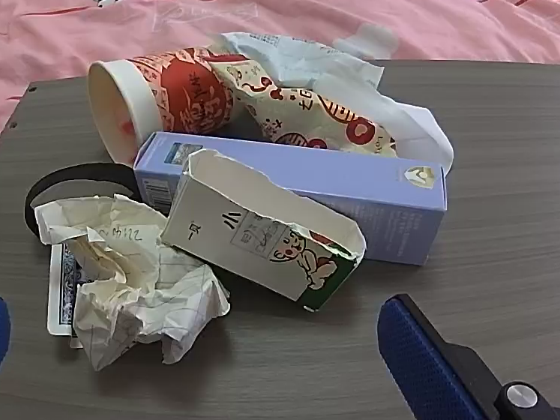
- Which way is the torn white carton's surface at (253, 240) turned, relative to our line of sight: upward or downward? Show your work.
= Normal (right, down, forward): (-0.10, 0.51, -0.85)
Result: downward
